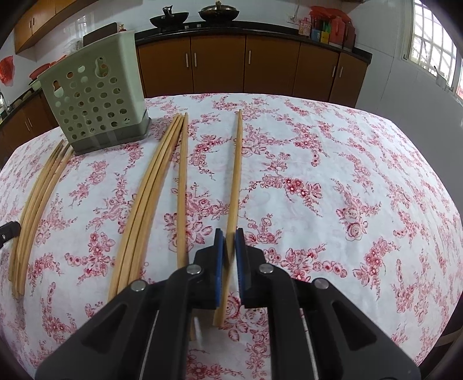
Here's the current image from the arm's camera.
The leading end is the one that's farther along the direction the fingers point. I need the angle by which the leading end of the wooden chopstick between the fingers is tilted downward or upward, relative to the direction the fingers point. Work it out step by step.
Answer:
Ends: upper (241, 109); lower (221, 327)
Axis, lower to upper (right, down, forward): x=0.08, y=-0.78, z=0.63
Fingers: x=-0.02, y=-0.25, z=0.97
Result: upward by 37 degrees
